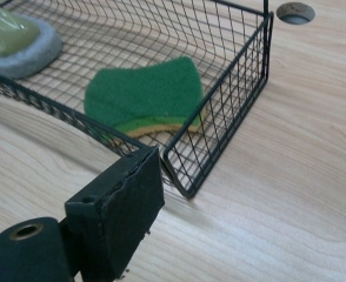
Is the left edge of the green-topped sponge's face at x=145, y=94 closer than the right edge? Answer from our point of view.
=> nope
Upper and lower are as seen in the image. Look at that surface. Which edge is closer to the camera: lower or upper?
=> lower
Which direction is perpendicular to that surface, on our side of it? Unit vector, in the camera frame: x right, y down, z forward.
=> x=-0.24, y=-0.47, z=-0.85
